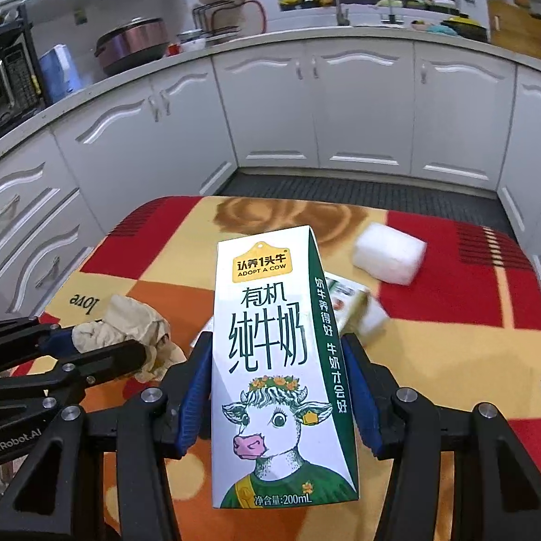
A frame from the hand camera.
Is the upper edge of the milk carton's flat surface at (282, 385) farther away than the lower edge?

yes

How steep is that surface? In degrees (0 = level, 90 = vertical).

7 degrees

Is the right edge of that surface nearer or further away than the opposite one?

nearer

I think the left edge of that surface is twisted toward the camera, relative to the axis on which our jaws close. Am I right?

no

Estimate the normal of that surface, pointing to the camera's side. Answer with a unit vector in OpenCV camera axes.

x=-0.22, y=-0.59, z=-0.78

